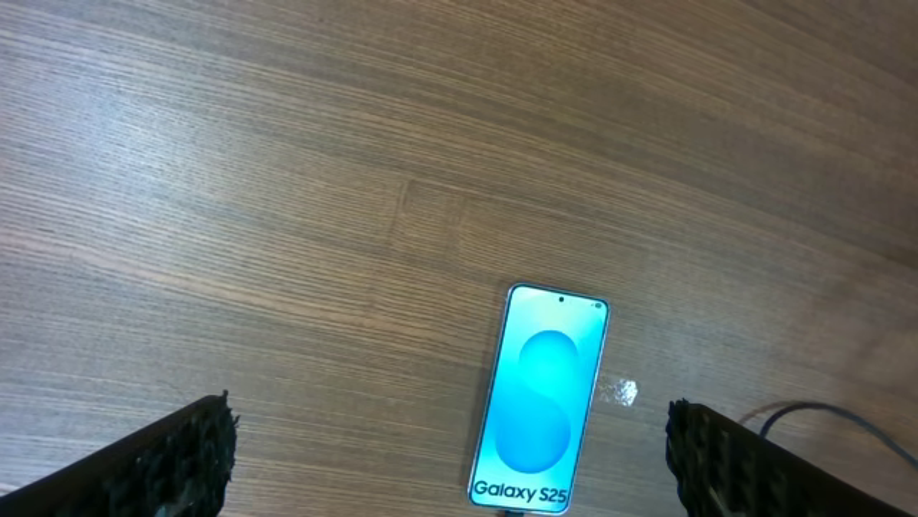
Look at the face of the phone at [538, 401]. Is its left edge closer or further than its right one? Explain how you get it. Normal (right, down, forward): (0.15, 0.04, -0.99)
Result: closer
